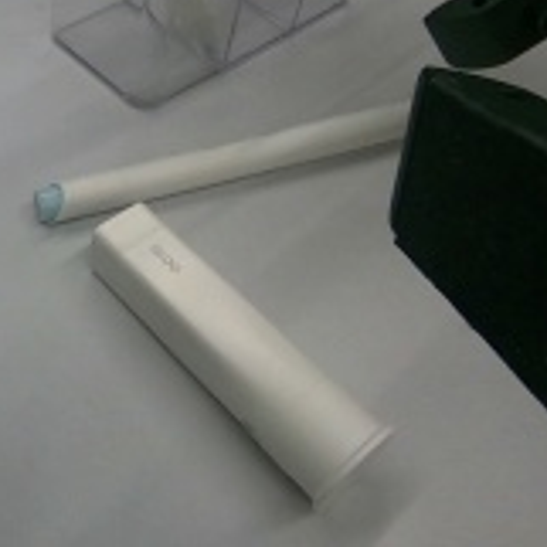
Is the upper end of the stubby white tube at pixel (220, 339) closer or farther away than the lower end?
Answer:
Farther away
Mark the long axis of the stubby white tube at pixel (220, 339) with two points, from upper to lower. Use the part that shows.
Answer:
(108, 221) and (349, 476)
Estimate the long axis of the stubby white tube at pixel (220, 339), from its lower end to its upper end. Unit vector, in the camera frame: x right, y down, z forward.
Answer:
x=-0.70, y=-0.66, z=0.28
